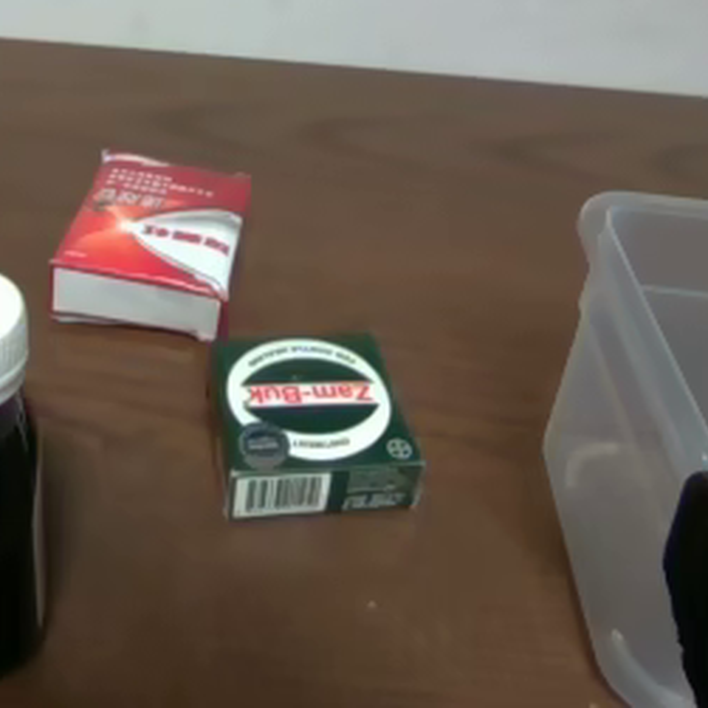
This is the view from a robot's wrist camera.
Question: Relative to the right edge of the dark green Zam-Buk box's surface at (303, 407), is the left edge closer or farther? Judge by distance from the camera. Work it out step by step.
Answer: Normal (right, down, forward): [0.16, -0.71, -0.68]
Result: Closer.

